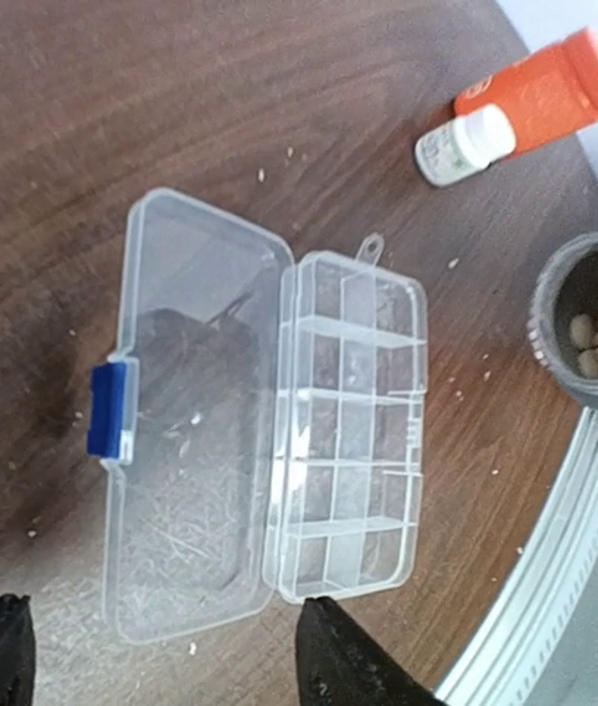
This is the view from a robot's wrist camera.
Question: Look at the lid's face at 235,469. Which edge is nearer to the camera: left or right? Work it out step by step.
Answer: Normal (right, down, forward): [0.56, -0.11, -0.82]
Result: the left edge

